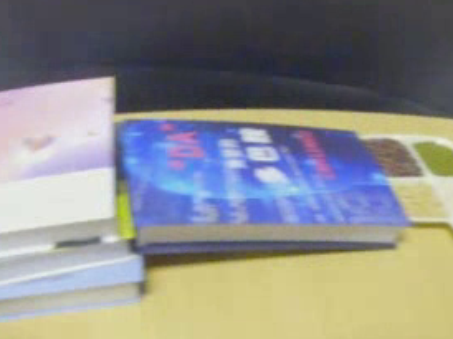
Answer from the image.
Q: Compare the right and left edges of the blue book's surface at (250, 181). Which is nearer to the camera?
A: The left edge
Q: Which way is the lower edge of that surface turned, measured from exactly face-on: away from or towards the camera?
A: Towards the camera
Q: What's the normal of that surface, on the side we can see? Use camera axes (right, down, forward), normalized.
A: x=0.18, y=-0.78, z=-0.59
